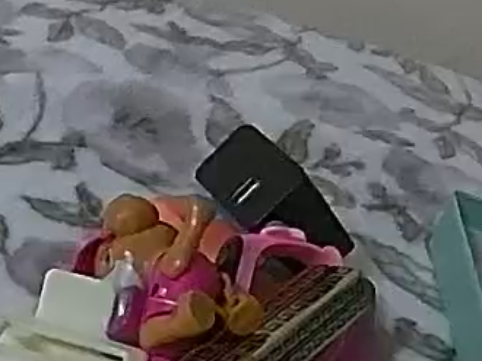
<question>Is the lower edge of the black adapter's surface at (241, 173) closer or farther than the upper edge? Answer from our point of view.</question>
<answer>Closer.</answer>
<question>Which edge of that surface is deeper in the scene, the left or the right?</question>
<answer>Left.</answer>
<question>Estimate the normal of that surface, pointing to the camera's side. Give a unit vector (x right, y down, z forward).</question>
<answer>[-0.50, -0.51, -0.70]</answer>
